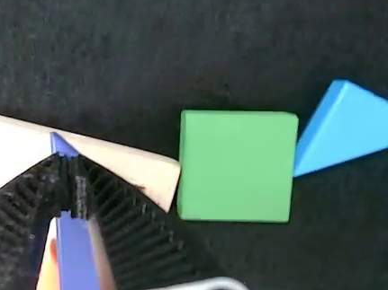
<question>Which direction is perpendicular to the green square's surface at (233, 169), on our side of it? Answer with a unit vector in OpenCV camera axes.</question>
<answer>[0.21, 0.22, -0.95]</answer>
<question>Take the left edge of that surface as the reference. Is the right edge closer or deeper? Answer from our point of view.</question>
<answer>deeper</answer>
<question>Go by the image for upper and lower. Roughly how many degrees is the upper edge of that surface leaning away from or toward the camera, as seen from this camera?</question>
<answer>toward by 17°</answer>
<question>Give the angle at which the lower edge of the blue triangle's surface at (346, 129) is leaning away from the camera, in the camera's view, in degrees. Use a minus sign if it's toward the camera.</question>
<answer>13</answer>
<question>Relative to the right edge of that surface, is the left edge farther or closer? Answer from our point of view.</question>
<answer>closer</answer>
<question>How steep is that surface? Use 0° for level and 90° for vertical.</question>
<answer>1°</answer>
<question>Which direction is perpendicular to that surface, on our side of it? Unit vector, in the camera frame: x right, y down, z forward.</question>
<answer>[0.21, 0.23, -0.95]</answer>
